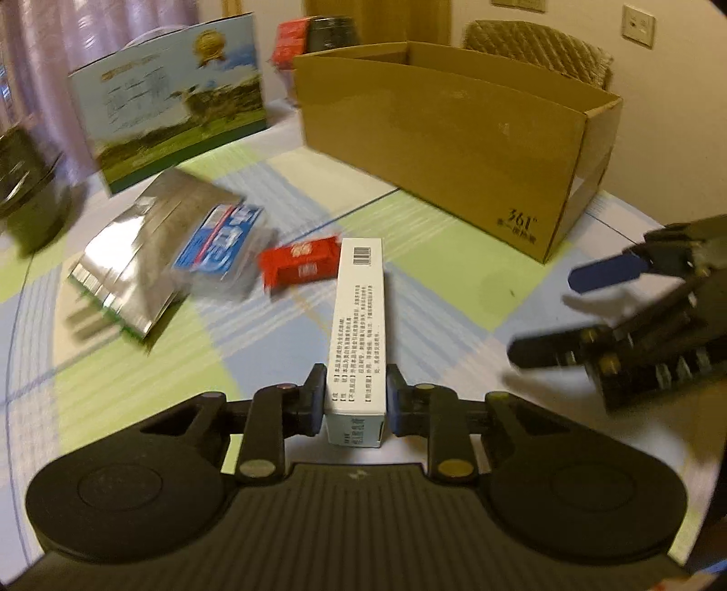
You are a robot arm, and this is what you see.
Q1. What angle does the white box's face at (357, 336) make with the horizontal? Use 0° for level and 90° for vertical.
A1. 5 degrees.

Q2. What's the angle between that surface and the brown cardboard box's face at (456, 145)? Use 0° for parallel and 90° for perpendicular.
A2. 84 degrees.

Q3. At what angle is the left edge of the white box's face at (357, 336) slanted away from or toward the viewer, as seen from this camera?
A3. 0 degrees.

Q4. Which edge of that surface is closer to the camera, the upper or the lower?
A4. Lower.

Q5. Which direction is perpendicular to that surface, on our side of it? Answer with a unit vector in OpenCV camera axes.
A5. [0.01, -0.73, -0.68]

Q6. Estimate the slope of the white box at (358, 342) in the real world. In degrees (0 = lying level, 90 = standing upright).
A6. 4 degrees.

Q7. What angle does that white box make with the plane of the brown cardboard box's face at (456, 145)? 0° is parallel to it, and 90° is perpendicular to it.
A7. 43 degrees.

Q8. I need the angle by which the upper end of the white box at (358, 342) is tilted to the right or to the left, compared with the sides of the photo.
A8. Right by 2 degrees.

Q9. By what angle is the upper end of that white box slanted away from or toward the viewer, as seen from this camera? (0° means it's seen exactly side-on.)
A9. Away by 43 degrees.

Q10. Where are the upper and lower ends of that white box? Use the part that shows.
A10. (361, 238) and (354, 446)

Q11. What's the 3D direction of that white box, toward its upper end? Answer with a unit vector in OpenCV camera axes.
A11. [0.02, -0.69, 0.72]

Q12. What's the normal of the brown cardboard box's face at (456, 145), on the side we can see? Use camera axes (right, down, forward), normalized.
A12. [-0.73, 0.54, -0.42]

